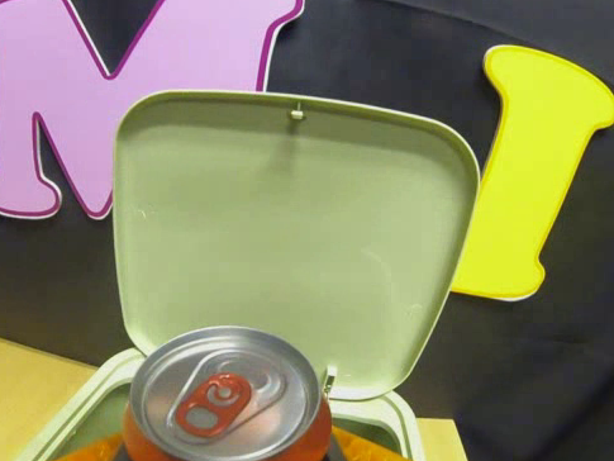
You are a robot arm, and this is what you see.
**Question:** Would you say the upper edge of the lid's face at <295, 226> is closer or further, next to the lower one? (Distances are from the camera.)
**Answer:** Closer

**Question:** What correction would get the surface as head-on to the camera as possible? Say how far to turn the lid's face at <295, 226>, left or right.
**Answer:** Turn it right by 4°

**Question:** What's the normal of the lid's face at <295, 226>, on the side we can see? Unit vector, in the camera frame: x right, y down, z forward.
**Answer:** x=-0.05, y=0.28, z=-0.96

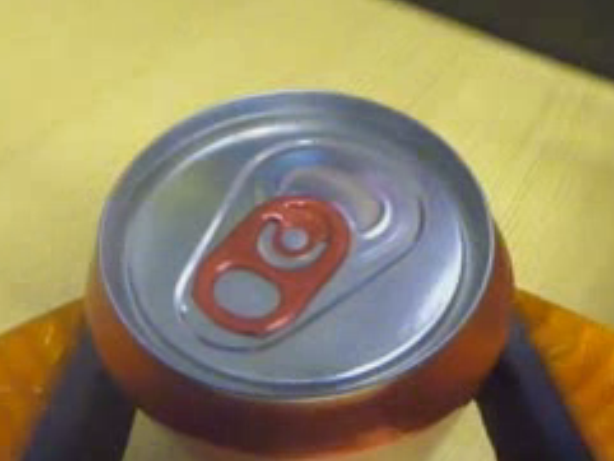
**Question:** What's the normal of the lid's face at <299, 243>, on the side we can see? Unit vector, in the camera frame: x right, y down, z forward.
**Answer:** x=-0.06, y=-0.43, z=-0.90

